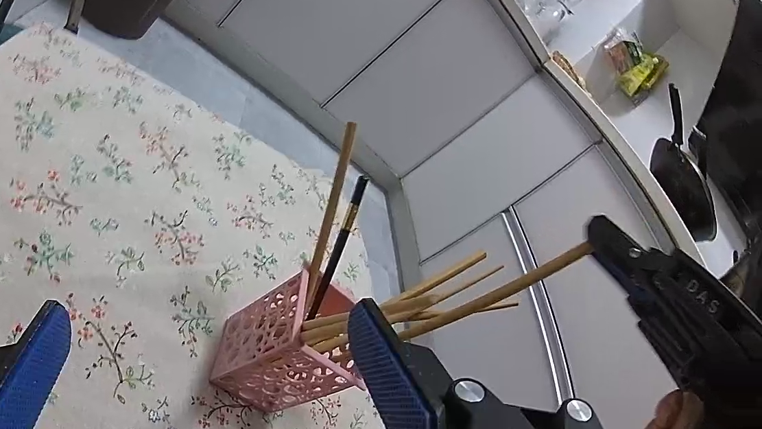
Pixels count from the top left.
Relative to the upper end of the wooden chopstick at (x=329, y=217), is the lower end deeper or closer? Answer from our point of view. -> deeper
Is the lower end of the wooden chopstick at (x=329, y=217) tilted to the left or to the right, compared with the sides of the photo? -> left
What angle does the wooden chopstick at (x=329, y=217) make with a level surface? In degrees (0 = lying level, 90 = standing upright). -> 49 deg
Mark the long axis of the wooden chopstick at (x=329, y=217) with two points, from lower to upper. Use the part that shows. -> (x=302, y=310) and (x=352, y=122)
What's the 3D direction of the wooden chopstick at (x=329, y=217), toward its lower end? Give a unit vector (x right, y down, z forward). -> x=-0.27, y=0.95, z=0.18
